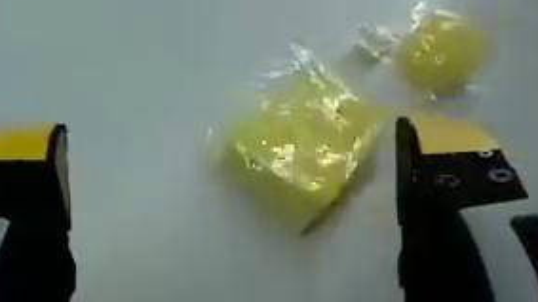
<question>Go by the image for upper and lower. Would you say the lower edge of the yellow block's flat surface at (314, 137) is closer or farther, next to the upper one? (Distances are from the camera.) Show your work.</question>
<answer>Normal (right, down, forward): [0.24, -0.46, -0.85]
Result: Closer.</answer>
